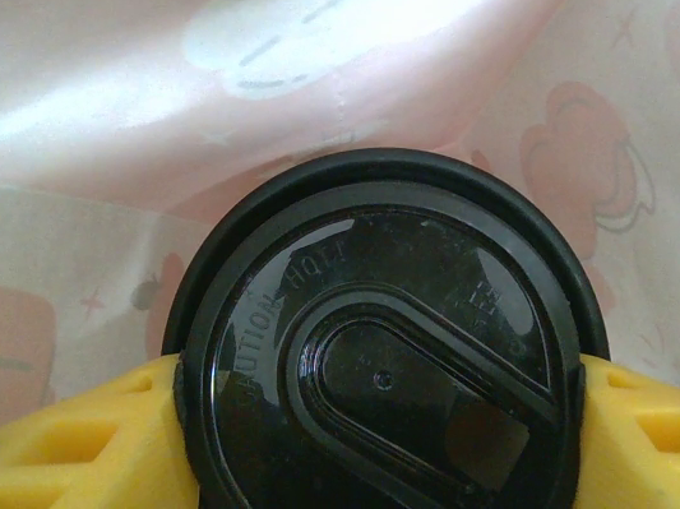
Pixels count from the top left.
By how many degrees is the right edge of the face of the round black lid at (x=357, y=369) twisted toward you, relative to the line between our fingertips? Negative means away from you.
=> -1
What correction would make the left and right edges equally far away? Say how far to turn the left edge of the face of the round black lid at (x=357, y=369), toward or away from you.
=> Turn it toward me by 2°
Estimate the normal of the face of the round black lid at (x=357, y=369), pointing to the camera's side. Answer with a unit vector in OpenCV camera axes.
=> x=-0.07, y=-0.10, z=-0.99
